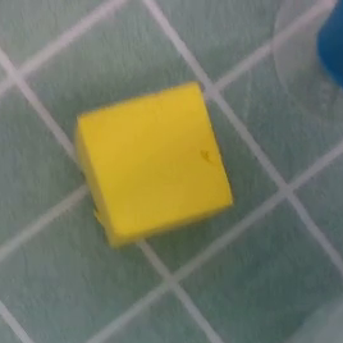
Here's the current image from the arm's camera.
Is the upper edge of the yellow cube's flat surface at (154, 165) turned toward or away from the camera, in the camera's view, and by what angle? Away from the camera by 14 degrees
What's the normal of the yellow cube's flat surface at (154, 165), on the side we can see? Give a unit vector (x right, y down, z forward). x=-0.05, y=-0.23, z=-0.97
